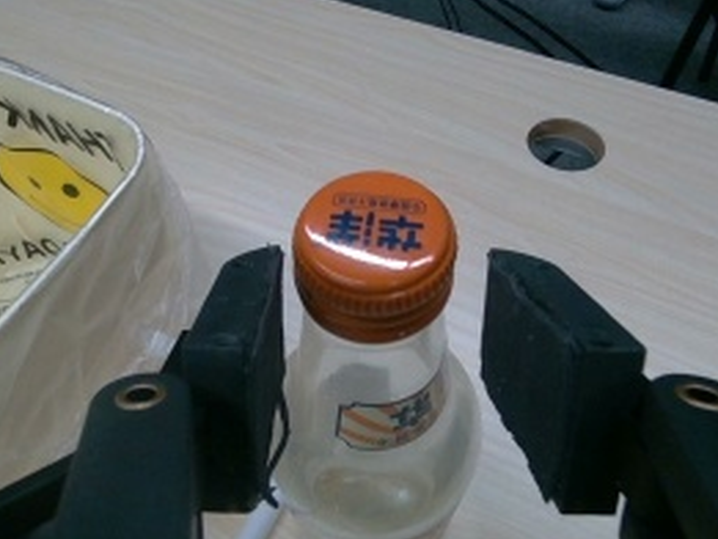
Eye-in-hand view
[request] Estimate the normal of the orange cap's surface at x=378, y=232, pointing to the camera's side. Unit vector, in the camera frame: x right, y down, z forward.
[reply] x=0.00, y=-0.59, z=-0.81
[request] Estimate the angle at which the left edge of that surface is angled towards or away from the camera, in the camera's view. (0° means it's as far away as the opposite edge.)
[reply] towards by 2°
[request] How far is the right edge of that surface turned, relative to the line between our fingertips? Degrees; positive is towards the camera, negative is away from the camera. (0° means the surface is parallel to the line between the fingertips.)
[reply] 2
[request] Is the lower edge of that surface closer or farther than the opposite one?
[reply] closer
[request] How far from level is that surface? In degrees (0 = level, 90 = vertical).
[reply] 3°
